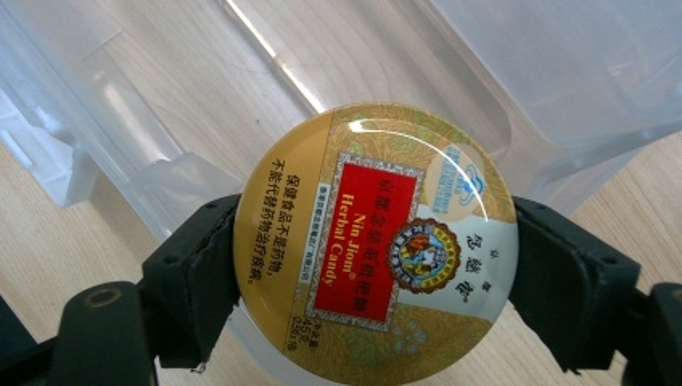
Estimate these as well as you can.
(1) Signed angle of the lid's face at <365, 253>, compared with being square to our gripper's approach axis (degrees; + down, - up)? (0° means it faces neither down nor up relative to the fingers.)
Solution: -16
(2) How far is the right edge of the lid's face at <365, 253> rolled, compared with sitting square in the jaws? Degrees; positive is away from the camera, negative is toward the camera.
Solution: -2
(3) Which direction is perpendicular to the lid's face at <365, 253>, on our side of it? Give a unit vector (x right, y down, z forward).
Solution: (-0.02, 0.02, -1.00)
